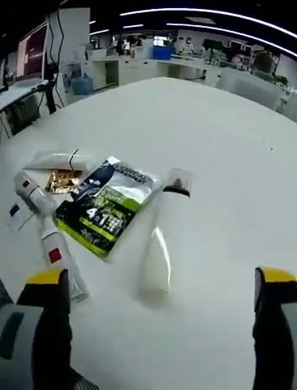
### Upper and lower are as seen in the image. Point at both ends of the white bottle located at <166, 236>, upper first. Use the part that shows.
<181, 170> and <150, 302>

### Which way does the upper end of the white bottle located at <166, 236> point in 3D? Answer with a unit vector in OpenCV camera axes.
(0.26, -0.74, 0.62)

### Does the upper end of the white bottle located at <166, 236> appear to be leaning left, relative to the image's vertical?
No.

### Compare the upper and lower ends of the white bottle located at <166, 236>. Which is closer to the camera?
Lower.

